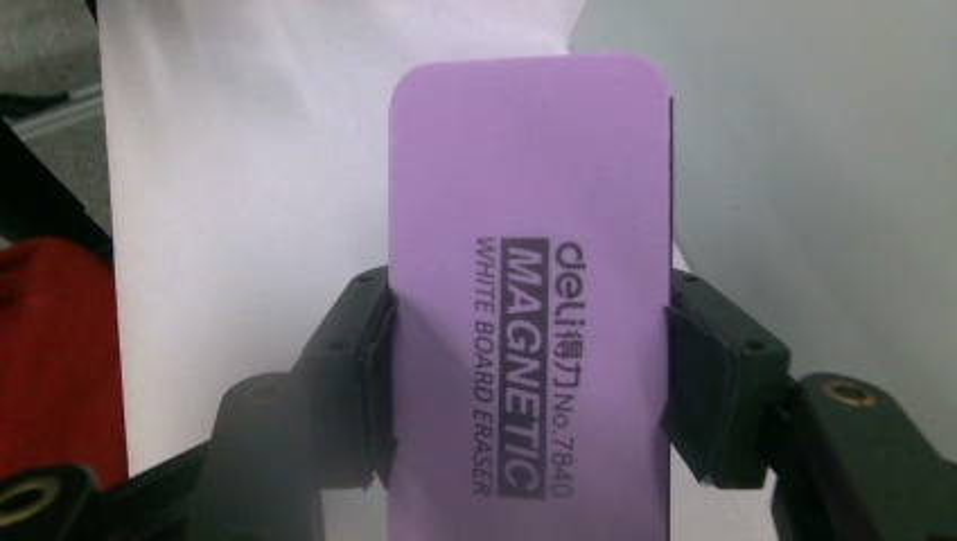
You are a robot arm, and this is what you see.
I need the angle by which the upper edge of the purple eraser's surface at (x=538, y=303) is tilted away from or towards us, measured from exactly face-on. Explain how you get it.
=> Normal (right, down, forward): [-0.12, -0.06, -0.99]
Result: 0°.
